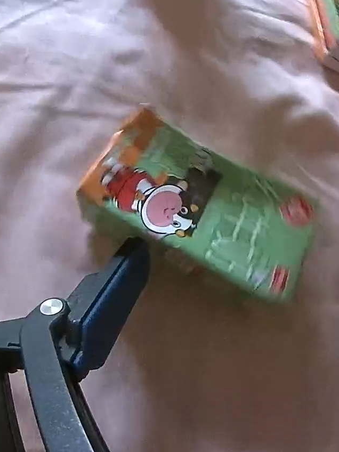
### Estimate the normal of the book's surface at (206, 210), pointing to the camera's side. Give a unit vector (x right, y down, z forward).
[0.13, -0.31, -0.94]

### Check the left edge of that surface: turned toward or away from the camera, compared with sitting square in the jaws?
Toward

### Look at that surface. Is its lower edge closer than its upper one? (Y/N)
Y

